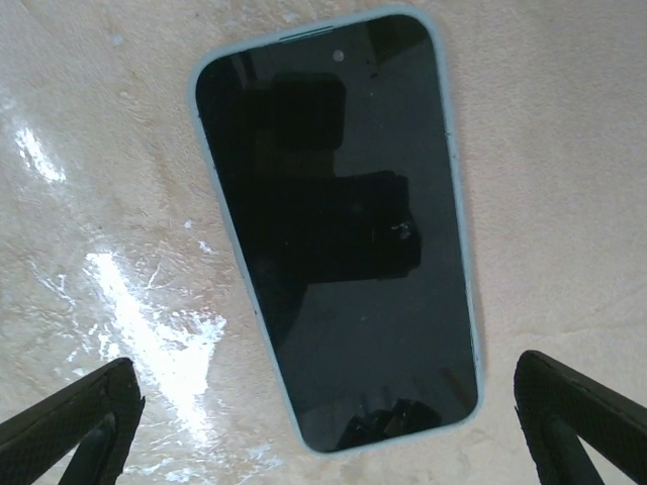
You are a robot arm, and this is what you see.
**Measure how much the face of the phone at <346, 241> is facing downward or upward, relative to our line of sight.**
down by 18°

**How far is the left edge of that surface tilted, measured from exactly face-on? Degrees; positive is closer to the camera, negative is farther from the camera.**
7

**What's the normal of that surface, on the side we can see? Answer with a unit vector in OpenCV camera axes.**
x=0.07, y=0.31, z=-0.95

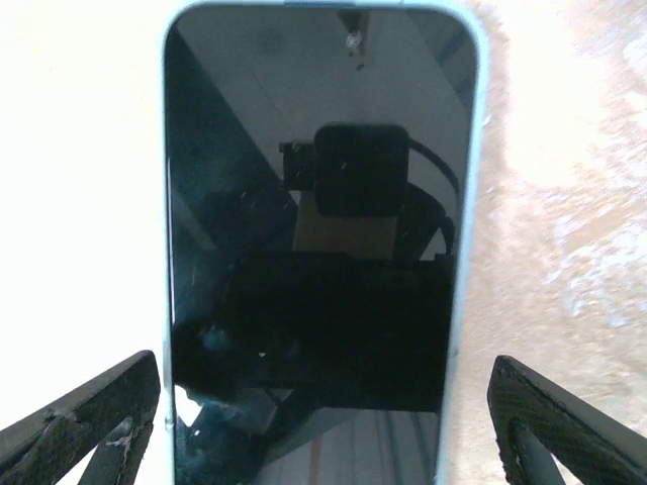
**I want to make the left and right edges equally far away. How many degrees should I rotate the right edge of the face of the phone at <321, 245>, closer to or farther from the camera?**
0°

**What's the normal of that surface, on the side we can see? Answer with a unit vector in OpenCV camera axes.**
x=0.00, y=0.08, z=-1.00

